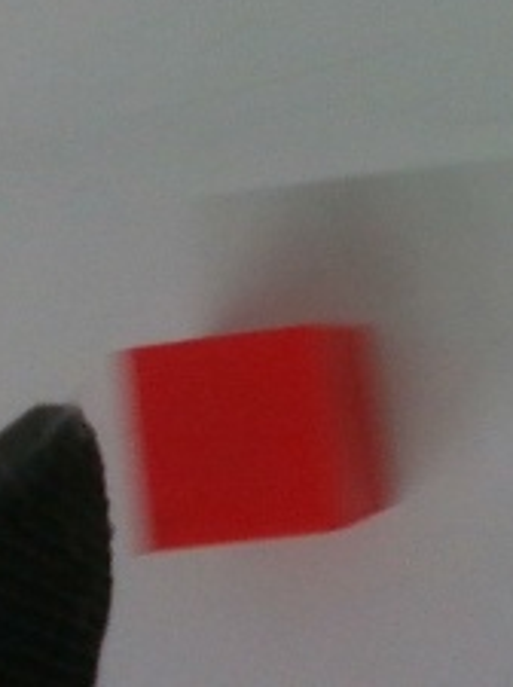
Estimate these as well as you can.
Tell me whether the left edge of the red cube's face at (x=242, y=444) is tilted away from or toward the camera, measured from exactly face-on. away
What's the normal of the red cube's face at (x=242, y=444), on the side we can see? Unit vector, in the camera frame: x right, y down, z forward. (-0.27, -0.03, -0.96)
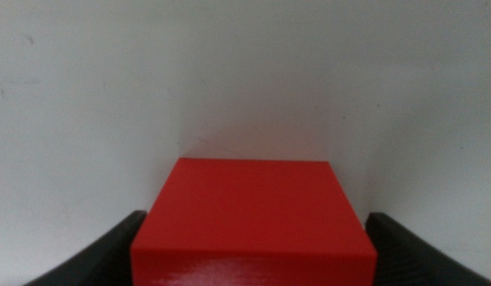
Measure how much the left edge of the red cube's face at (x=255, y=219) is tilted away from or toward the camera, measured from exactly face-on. toward by 4 degrees
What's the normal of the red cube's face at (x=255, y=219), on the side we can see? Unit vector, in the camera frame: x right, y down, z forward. (0.03, -0.92, -0.40)
